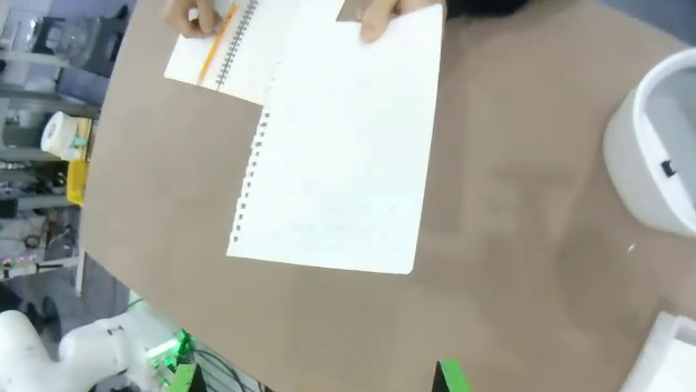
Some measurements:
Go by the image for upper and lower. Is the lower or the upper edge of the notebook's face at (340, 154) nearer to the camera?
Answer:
Lower.
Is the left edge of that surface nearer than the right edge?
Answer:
No.
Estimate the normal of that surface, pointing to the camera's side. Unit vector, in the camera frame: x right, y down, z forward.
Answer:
[-0.37, -0.38, -0.85]
